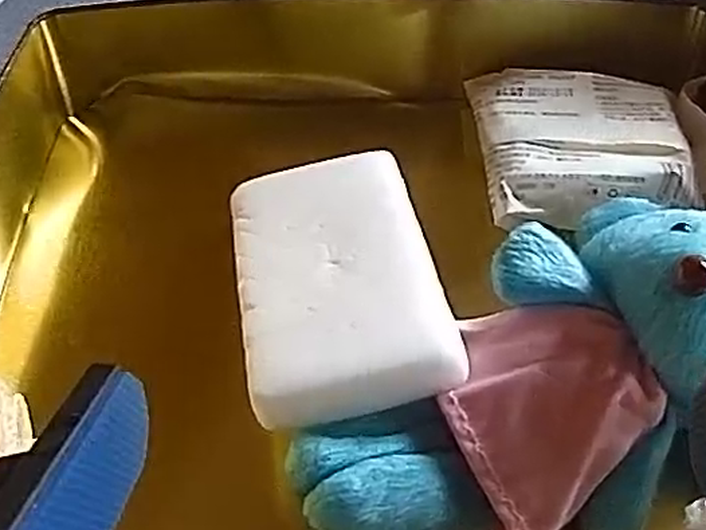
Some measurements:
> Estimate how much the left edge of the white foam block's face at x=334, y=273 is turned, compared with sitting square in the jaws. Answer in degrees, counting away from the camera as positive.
5
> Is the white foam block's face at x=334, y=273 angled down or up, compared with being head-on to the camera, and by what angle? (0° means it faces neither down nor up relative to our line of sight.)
45° up
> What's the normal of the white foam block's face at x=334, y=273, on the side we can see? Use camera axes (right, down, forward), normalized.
(-0.12, -0.71, -0.69)
